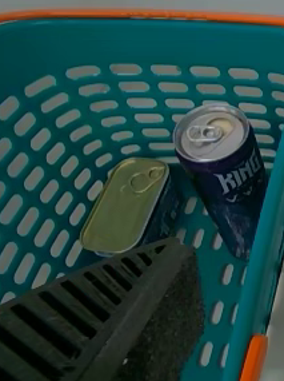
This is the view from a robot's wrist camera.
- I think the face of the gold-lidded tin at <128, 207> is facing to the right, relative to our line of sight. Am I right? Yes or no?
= No
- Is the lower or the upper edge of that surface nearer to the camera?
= Lower
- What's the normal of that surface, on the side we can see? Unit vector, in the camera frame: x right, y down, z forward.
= x=-0.41, y=-0.58, z=-0.71
